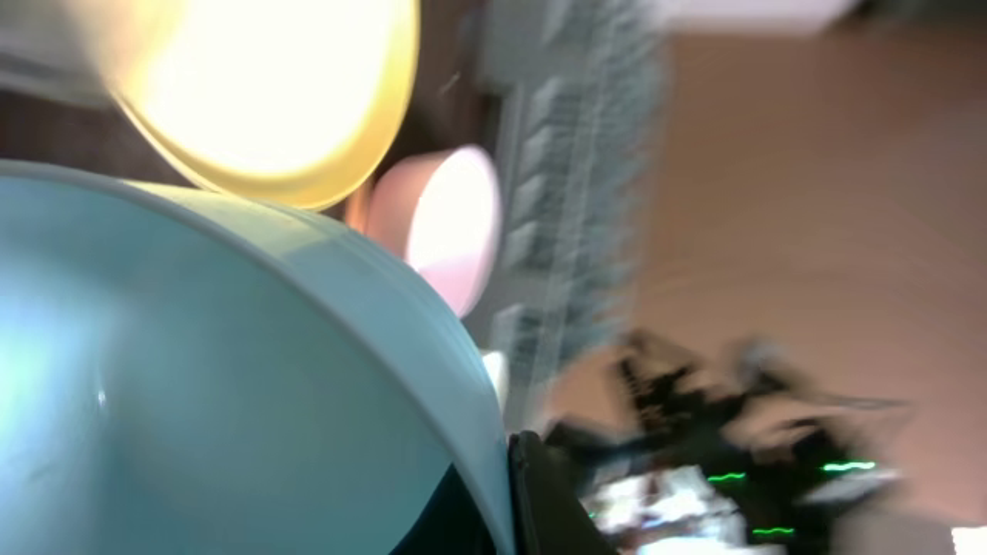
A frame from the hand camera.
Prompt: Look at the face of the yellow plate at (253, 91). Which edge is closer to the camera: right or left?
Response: Left

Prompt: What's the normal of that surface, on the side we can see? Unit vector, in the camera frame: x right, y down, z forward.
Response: (0.91, 0.18, -0.37)

